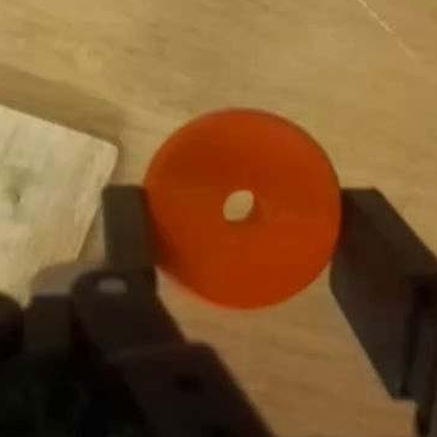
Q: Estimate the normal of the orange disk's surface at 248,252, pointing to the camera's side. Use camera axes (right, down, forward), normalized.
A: x=0.13, y=0.14, z=-0.98
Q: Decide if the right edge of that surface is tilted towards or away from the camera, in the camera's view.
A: Away
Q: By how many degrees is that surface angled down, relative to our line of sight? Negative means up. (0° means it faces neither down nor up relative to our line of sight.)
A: 11
